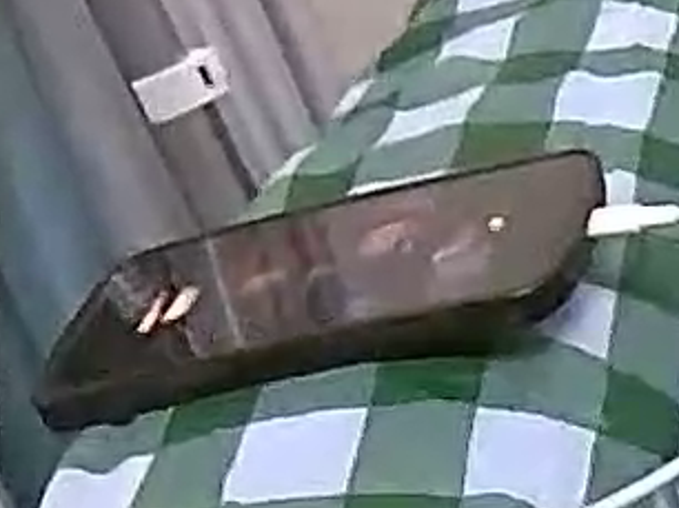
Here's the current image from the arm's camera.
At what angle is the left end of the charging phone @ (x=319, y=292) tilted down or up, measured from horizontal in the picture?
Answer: 14 deg down
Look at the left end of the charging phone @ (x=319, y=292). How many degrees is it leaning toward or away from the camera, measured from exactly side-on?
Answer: 23 deg away
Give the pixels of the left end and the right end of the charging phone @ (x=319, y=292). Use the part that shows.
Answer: (x=33, y=373) and (x=612, y=229)
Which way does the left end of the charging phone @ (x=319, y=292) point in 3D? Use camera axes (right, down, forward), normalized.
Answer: (-0.91, 0.19, 0.36)
